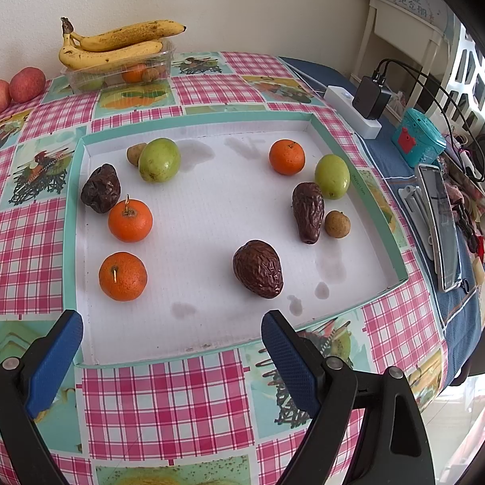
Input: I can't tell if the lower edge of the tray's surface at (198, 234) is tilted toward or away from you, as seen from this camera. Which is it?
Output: Toward
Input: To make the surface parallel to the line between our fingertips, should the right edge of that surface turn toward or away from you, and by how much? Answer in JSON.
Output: {"turn": "away", "degrees": 4}
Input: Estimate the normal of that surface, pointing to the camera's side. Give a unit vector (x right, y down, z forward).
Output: x=0.20, y=-0.45, z=-0.87
